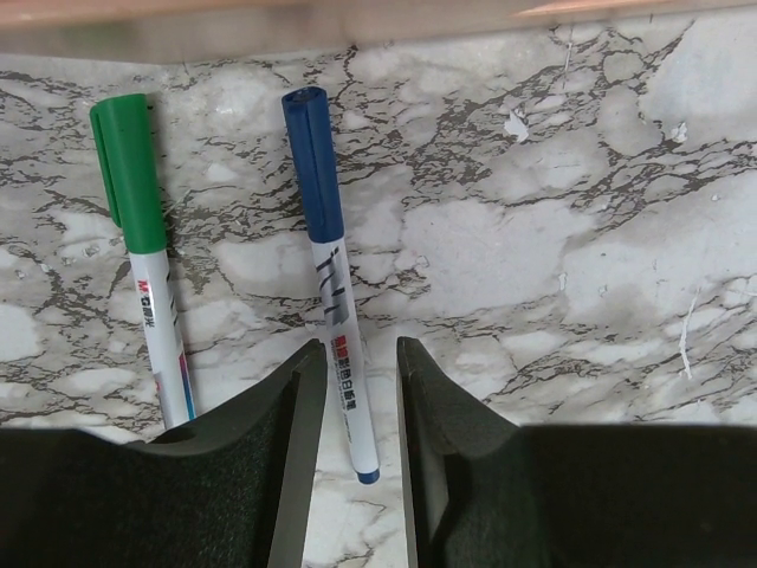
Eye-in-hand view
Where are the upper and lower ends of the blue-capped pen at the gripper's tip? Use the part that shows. column 302, row 87 and column 368, row 484
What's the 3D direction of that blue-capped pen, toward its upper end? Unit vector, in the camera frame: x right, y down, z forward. x=-0.10, y=-0.89, z=-0.44
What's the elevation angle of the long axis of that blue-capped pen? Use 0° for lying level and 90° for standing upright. 2 deg
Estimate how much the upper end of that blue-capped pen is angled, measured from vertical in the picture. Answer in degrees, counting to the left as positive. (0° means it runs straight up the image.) 9
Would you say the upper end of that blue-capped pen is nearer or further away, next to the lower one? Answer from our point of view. nearer
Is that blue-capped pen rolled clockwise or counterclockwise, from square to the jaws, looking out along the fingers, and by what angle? 6 deg counterclockwise
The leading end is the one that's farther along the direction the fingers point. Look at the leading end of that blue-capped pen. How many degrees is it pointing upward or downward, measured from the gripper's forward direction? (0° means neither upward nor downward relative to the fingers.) 67 deg upward
